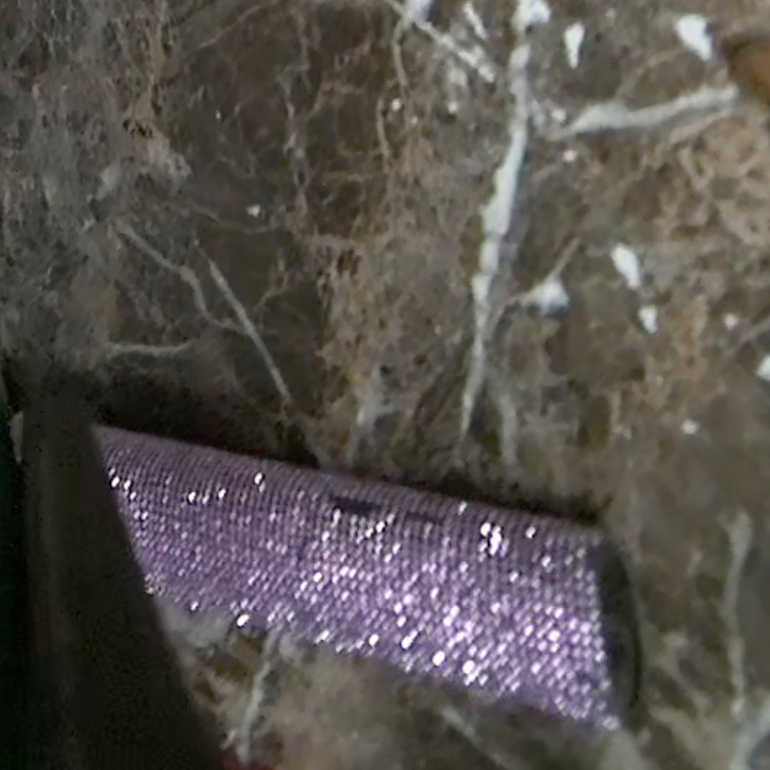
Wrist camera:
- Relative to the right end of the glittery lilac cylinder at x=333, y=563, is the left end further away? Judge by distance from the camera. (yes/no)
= Yes
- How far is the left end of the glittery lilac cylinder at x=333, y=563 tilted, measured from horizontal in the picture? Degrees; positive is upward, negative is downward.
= 16
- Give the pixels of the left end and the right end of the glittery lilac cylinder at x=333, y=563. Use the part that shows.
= x=91, y=495 and x=628, y=645
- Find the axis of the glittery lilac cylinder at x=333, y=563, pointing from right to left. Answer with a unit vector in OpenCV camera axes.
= (-0.91, -0.04, 0.41)
